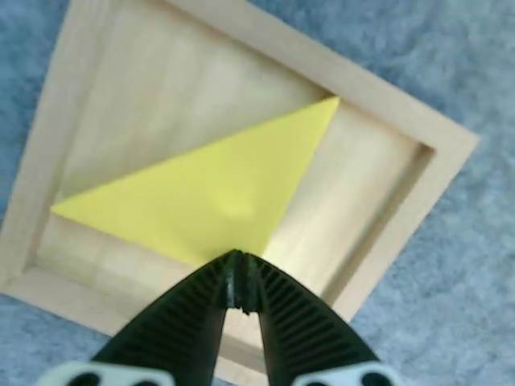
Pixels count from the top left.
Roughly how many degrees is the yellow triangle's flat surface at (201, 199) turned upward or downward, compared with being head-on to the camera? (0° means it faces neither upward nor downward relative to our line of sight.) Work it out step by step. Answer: Normal (right, down, forward): (0.04, 0.30, -0.95)
Result: downward by 19°
